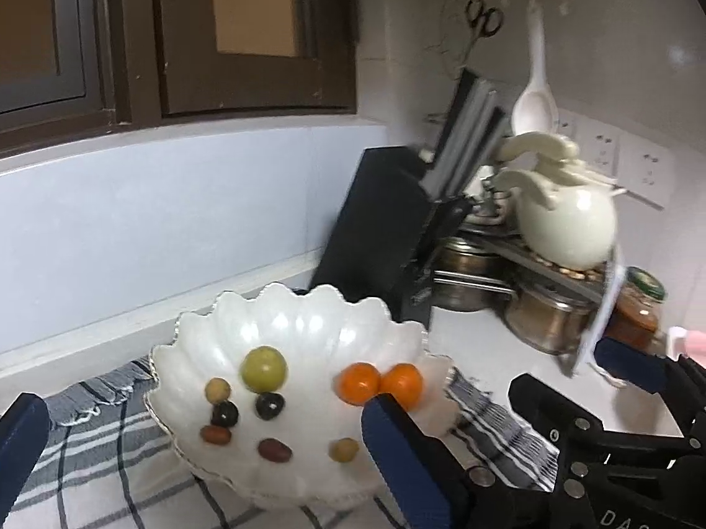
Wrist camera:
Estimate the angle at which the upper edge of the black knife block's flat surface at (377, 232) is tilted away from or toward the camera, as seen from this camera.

Toward by 12°

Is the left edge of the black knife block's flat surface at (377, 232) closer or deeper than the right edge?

Deeper

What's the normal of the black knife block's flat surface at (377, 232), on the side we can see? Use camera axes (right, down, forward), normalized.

x=-0.66, y=0.22, z=-0.72

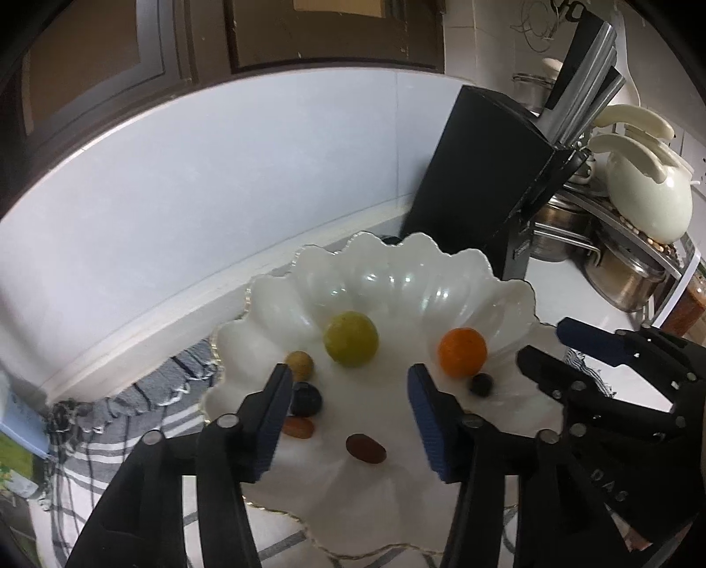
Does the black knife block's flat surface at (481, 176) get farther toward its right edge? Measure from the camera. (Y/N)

N

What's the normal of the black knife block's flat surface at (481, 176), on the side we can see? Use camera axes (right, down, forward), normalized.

x=-0.82, y=0.38, z=-0.42

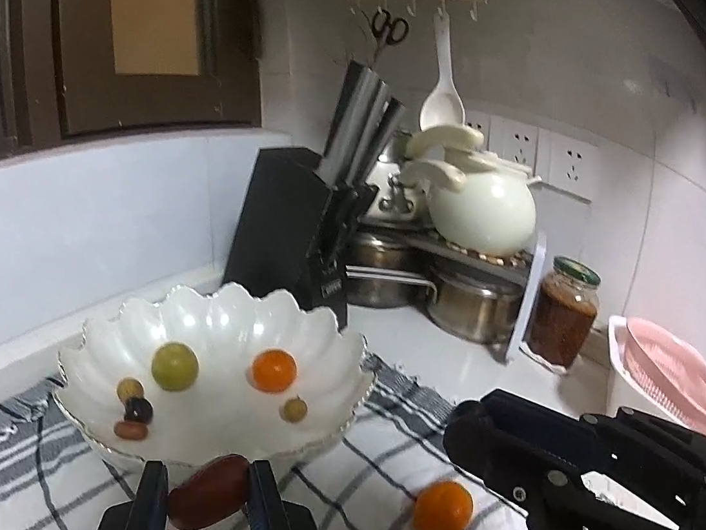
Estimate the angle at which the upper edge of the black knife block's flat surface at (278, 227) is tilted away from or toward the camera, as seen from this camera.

Toward by 12°

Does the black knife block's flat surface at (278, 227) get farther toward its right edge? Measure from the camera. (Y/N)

N

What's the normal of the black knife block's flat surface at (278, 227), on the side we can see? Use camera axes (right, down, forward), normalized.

x=-0.50, y=0.20, z=-0.84

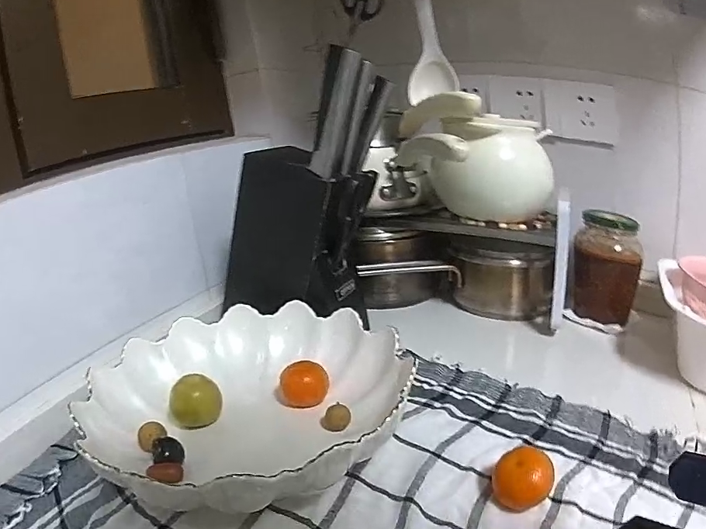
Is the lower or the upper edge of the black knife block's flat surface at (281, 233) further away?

Lower

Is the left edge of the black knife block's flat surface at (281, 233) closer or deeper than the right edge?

Deeper

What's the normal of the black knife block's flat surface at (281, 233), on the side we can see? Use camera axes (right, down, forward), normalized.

x=-0.45, y=0.24, z=-0.86

